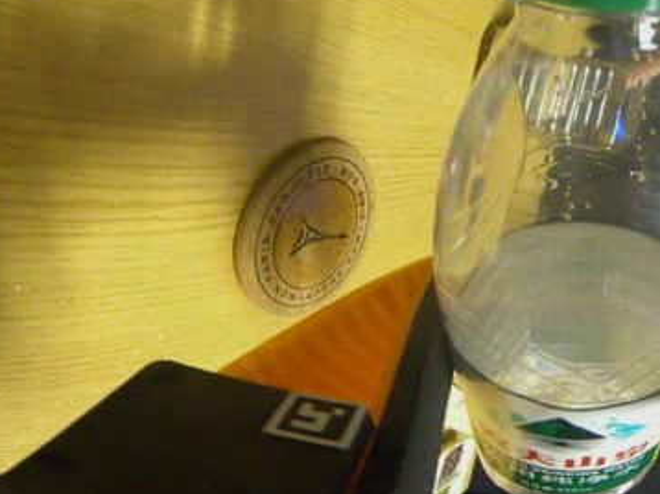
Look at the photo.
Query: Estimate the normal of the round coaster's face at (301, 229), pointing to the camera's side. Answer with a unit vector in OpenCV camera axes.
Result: [0.77, 0.34, -0.54]
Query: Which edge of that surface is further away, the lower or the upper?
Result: the lower edge
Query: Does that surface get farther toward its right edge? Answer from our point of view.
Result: yes
